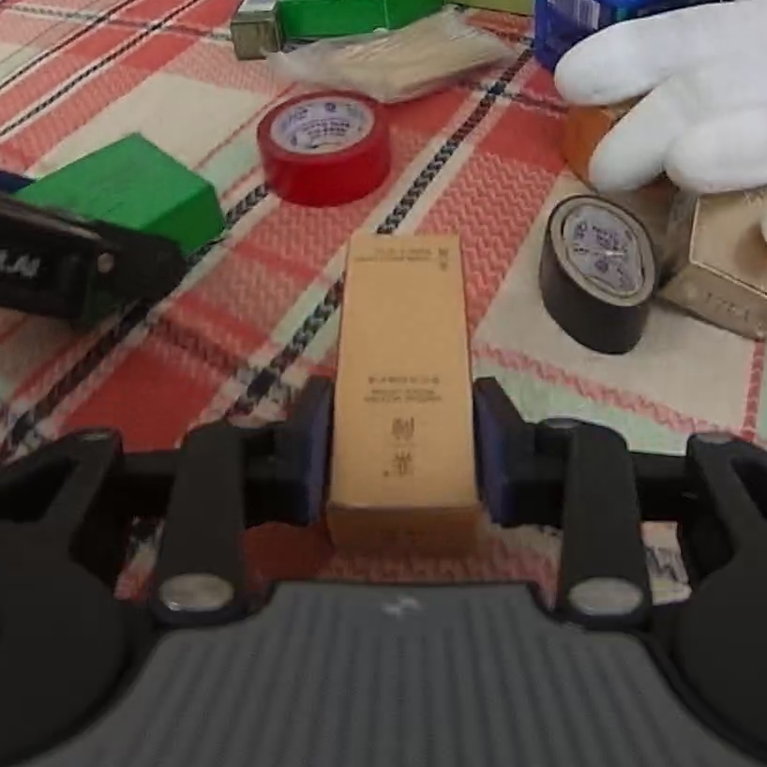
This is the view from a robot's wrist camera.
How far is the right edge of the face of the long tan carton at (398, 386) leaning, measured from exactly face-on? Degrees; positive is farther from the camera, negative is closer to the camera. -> -2
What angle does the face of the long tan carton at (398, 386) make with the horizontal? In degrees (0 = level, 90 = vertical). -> 1°.
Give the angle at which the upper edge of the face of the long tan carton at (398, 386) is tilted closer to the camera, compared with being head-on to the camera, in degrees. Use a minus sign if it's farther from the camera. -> -36
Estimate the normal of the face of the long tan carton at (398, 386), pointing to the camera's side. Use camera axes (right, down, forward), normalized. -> (-0.04, -0.59, -0.81)
